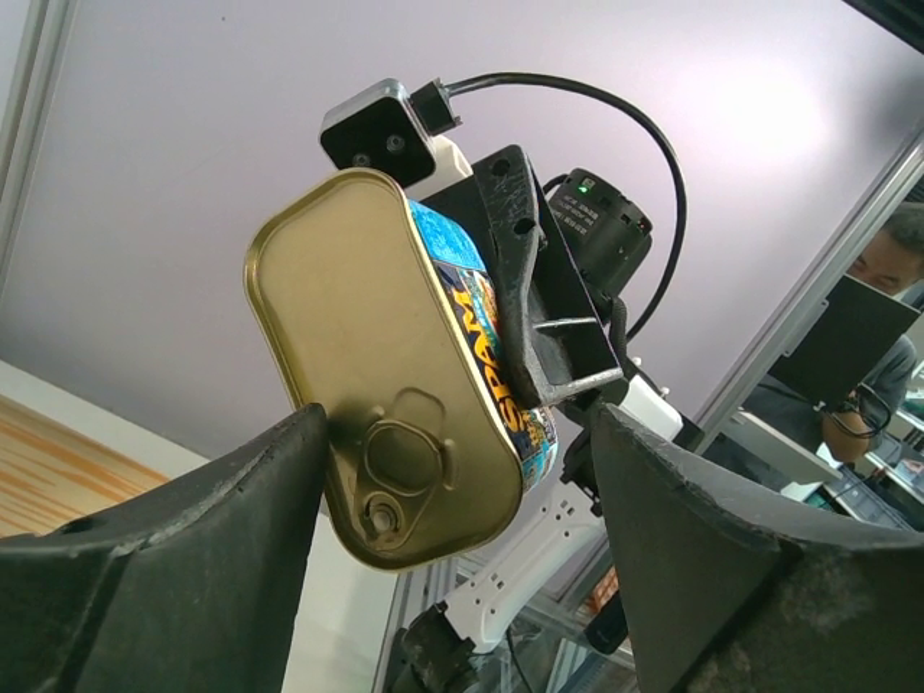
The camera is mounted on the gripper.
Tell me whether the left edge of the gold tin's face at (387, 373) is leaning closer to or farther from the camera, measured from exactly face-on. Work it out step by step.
Normal (right, down, forward): [-0.37, 0.01, -0.93]
Result: Farther.

